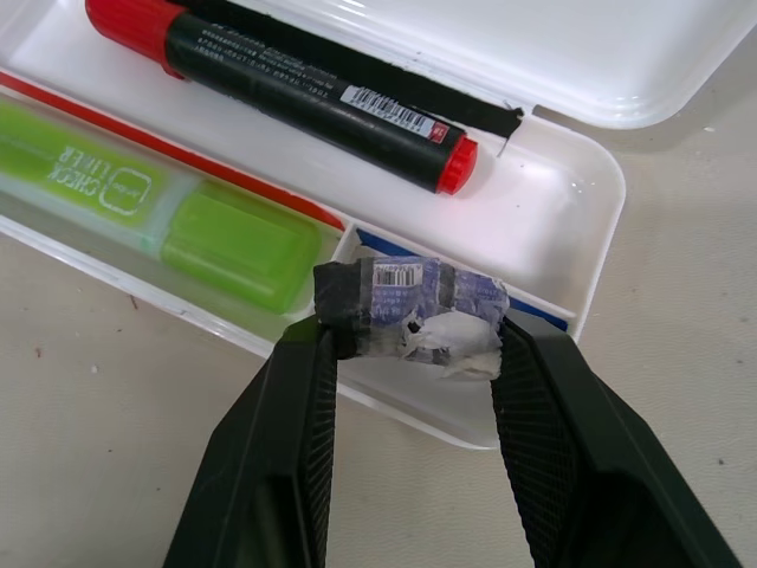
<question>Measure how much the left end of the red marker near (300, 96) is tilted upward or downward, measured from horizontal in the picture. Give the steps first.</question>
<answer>Ends: left (86, 0); right (471, 172)
Result: up by 24 degrees</answer>
